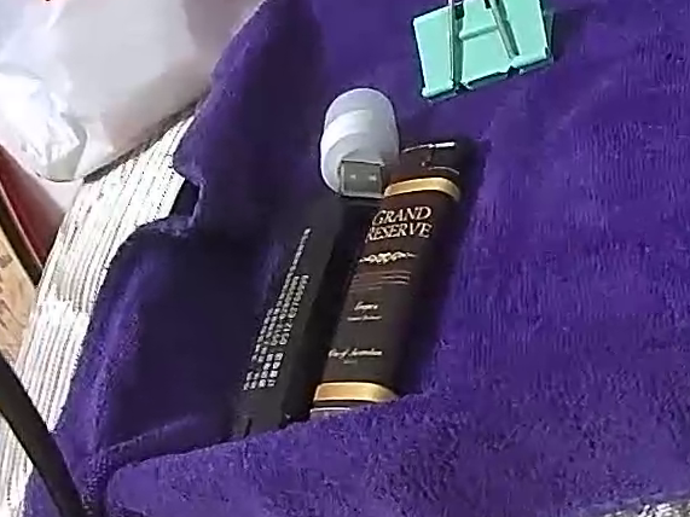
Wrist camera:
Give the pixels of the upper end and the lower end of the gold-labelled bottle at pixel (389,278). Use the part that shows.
(443,131) and (349,429)
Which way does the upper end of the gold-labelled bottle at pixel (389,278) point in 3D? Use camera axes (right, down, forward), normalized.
(0.32, -0.79, 0.52)
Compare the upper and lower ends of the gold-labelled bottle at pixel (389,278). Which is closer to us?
Lower.
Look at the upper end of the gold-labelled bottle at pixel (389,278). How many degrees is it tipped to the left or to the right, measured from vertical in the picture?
Right by 18°.
